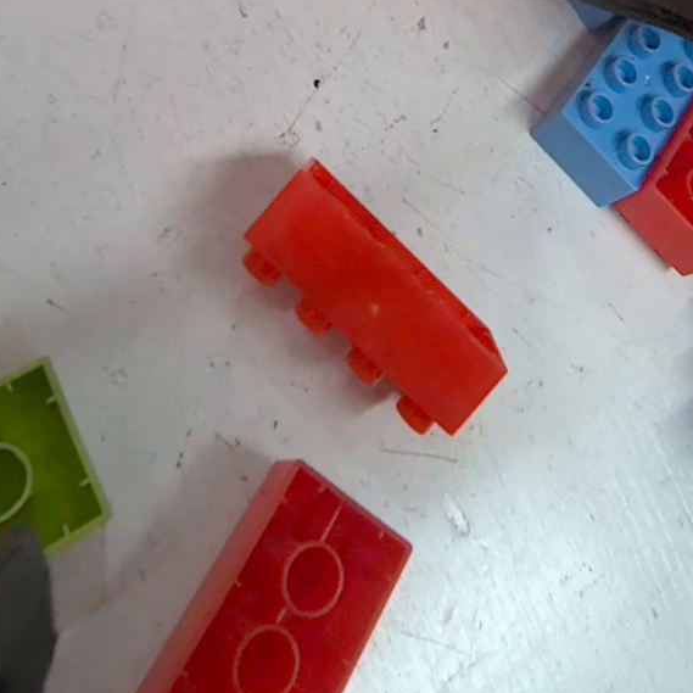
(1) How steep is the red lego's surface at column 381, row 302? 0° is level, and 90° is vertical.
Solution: 25 degrees
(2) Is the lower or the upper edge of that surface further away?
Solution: the lower edge
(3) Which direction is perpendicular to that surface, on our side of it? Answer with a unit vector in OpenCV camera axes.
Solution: (0.01, 0.20, -0.98)
